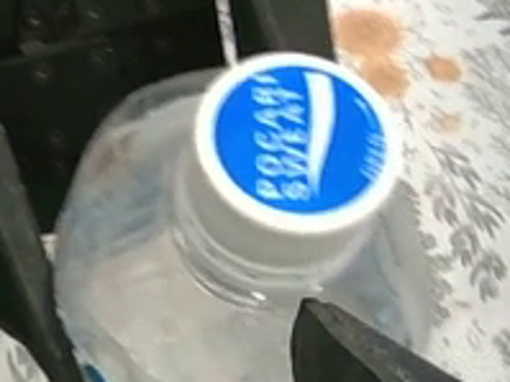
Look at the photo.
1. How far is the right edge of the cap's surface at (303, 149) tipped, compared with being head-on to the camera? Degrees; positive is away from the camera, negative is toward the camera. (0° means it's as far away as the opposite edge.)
12
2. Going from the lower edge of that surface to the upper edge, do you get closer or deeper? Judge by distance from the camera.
deeper
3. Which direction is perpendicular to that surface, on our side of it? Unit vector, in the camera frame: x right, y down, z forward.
(0.15, -0.41, -0.90)
